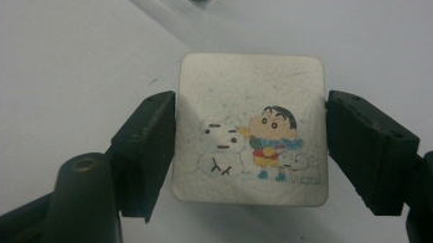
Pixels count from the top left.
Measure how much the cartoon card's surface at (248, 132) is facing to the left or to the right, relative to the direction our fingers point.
to the left by 4°
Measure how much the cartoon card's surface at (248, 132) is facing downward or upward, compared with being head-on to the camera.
upward by 8°
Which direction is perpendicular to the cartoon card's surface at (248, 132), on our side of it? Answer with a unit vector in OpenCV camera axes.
[-0.09, -0.17, -0.98]
